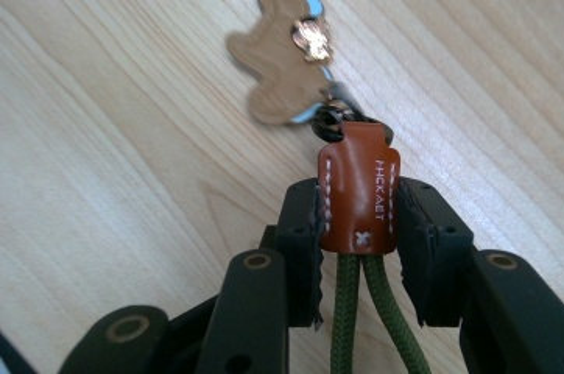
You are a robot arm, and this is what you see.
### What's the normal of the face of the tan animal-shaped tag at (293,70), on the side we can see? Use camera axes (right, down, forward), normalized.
[-0.13, -0.23, -0.96]

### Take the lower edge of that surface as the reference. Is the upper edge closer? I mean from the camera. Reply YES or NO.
NO

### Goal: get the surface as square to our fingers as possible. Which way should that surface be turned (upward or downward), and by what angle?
Turn it 31 degrees downward.

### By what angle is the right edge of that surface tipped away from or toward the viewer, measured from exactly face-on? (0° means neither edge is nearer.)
6 degrees toward the viewer.

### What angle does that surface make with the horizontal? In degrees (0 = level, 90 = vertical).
12 degrees.

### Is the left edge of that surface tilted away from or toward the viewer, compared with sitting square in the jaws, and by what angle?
0 degrees.

